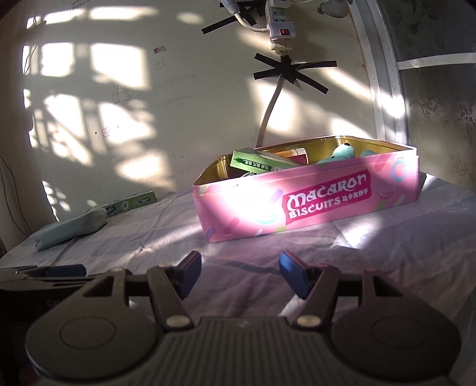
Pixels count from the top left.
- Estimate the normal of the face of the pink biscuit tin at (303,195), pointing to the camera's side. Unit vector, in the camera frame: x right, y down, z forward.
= x=-0.04, y=0.29, z=-0.96
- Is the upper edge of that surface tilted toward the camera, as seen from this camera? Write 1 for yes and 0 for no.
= 1
